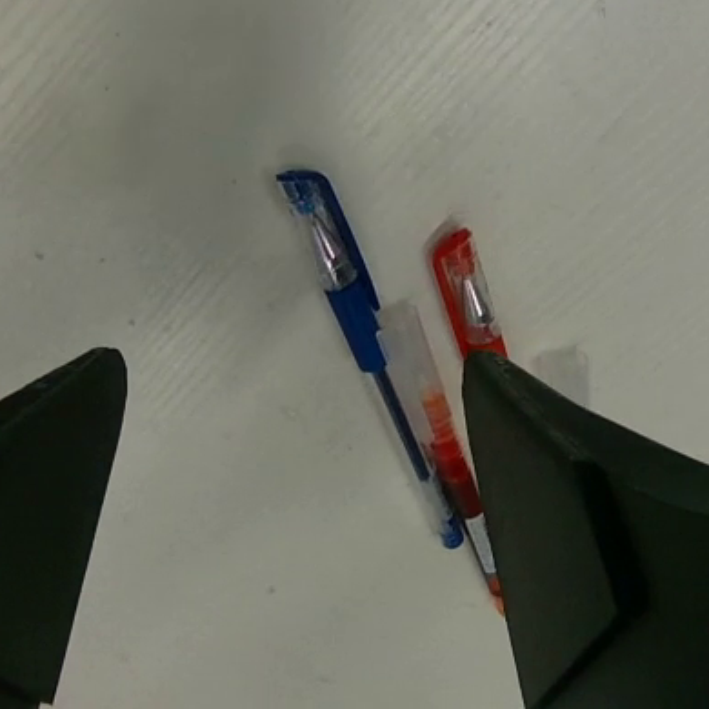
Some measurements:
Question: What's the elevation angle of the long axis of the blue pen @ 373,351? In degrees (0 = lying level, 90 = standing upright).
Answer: 0 degrees.

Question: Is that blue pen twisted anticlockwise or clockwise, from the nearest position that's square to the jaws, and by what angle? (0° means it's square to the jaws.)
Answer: 21 degrees anticlockwise.

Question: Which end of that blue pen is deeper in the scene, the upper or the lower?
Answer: Lower.

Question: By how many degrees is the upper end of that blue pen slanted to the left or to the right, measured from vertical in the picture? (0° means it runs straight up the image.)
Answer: 22 degrees left.

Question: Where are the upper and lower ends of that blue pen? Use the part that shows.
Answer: 296,166 and 453,548

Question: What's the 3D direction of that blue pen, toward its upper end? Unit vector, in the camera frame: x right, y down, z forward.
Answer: (-0.32, -0.75, -0.58)

